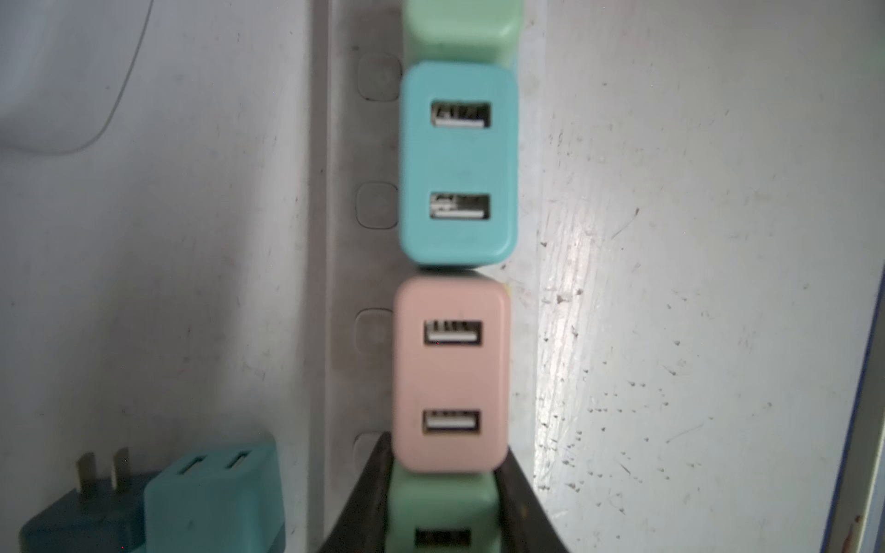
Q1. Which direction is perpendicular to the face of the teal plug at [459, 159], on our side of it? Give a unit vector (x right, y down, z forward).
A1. (0.03, -0.04, -1.00)

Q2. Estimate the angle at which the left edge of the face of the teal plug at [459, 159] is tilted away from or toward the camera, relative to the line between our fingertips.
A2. 1° toward the camera

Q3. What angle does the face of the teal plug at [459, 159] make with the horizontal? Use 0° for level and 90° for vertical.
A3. 6°

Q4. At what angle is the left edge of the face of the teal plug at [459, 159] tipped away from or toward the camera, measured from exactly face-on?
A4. 5° toward the camera

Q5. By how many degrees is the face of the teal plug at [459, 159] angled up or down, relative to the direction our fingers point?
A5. 30° up

